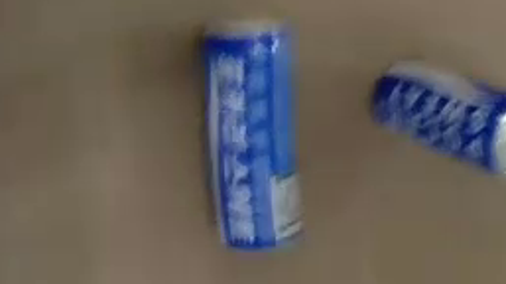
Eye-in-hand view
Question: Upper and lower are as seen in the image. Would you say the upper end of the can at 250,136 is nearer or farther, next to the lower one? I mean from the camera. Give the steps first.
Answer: Ends: upper 245,20; lower 260,250
Axis, lower to upper (right, down, forward): [-0.08, -0.97, -0.25]
Result: nearer

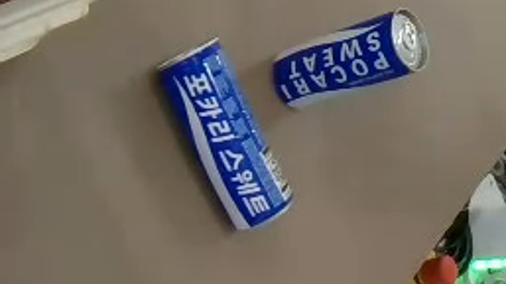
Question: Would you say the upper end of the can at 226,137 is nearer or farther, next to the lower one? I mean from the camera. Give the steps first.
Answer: Ends: upper 187,51; lower 269,221
Axis, lower to upper (right, down, forward): [-0.44, -0.88, -0.17]
Result: nearer

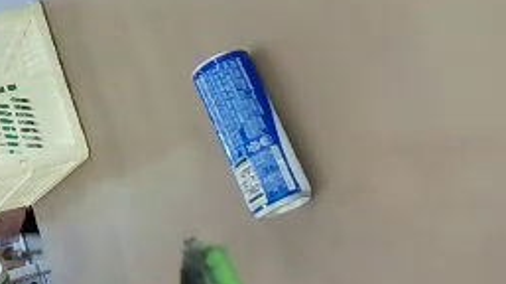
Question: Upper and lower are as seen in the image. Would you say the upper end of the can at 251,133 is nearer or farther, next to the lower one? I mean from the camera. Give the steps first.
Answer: Ends: upper 217,55; lower 284,212
Axis, lower to upper (right, down, forward): [-0.39, -0.89, 0.24]
Result: farther

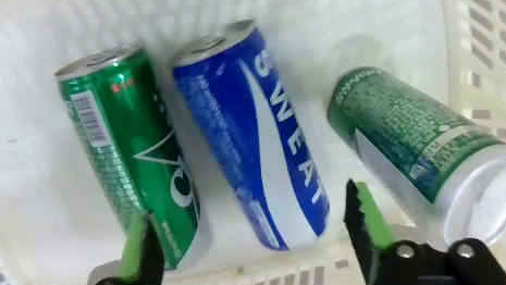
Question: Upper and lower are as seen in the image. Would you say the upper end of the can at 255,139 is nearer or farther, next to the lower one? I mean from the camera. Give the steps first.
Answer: Ends: upper 205,34; lower 306,244
Axis, lower to upper (right, down, forward): [-0.39, -0.81, -0.44]
Result: nearer

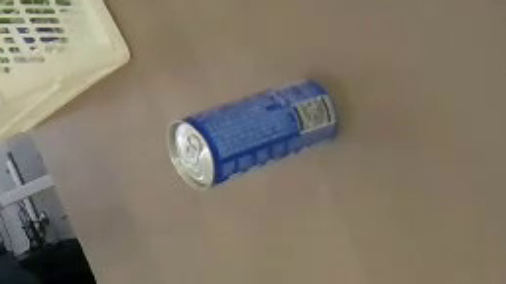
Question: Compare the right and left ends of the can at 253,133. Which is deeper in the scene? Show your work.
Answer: Ends: right 334,105; left 173,163
Axis, left to right (right, down, forward): [0.76, -0.31, 0.57]
Result: right

